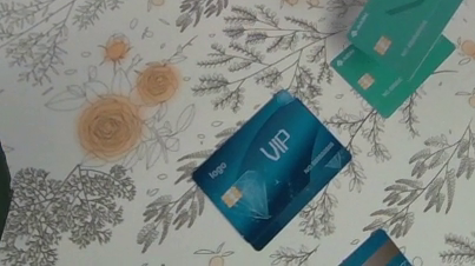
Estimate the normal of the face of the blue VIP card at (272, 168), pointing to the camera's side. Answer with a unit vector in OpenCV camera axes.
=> x=0.09, y=-0.27, z=-0.96
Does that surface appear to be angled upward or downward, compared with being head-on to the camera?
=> up
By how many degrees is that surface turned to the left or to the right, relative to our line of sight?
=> 9 deg right
